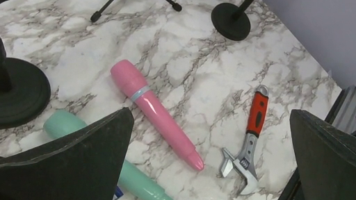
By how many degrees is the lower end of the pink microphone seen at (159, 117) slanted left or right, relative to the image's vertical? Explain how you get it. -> Ends: lower (201, 169); upper (116, 63)
Result: right by 39 degrees
